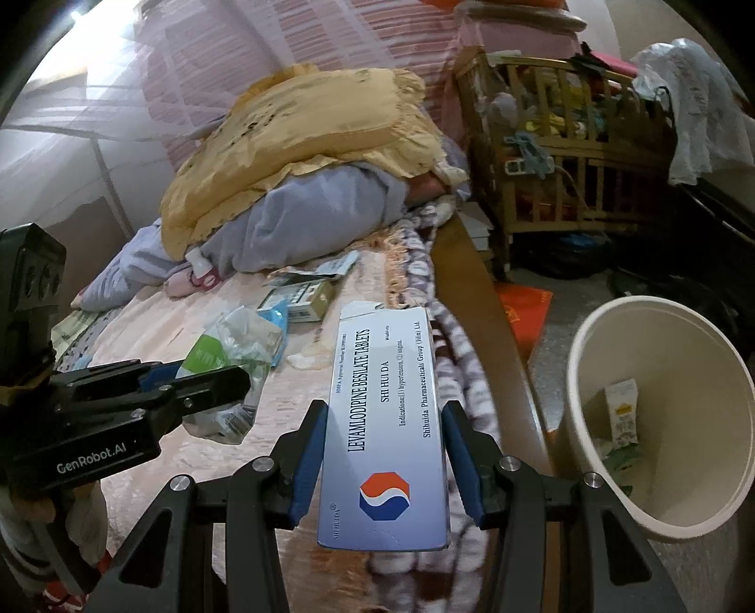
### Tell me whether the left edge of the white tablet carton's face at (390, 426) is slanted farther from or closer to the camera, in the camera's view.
Farther

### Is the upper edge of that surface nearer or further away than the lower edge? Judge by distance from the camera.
Further away

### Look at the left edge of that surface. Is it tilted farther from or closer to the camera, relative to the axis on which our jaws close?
Farther

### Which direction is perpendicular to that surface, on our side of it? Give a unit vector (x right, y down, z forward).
x=-0.24, y=-0.72, z=-0.65

